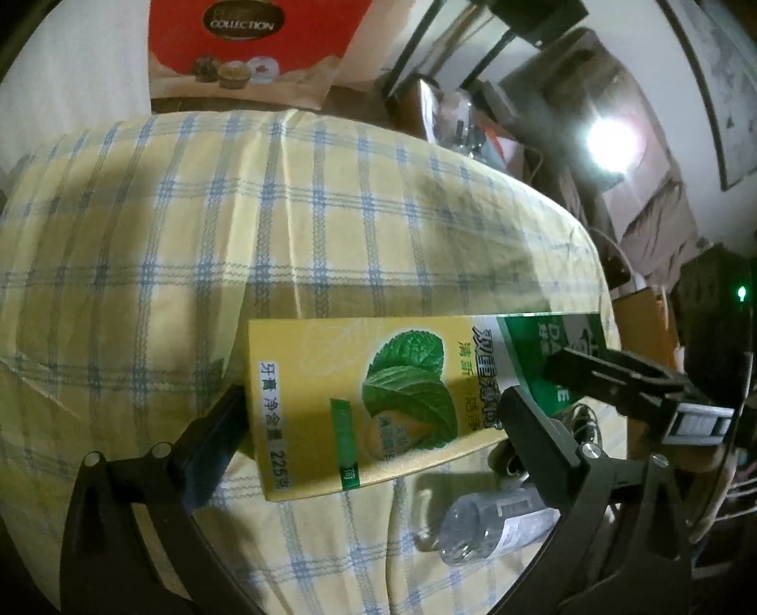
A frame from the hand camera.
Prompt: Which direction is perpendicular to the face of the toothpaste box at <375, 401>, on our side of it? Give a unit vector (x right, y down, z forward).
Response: [0.40, -0.29, -0.87]

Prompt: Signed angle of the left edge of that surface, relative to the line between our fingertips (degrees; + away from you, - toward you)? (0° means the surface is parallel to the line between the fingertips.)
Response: -22

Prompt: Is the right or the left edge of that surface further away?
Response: The right edge

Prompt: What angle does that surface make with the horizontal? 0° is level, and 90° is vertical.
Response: 2°

